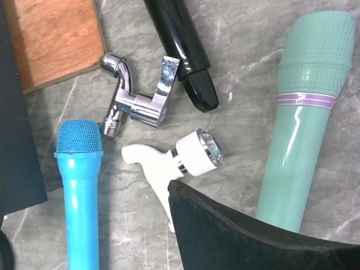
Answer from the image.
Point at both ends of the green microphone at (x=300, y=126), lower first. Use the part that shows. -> (x=273, y=225) and (x=331, y=10)
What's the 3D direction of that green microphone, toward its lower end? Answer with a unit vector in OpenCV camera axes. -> [-0.16, 0.98, 0.10]
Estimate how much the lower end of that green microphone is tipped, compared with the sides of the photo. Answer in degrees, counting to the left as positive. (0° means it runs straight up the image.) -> 15
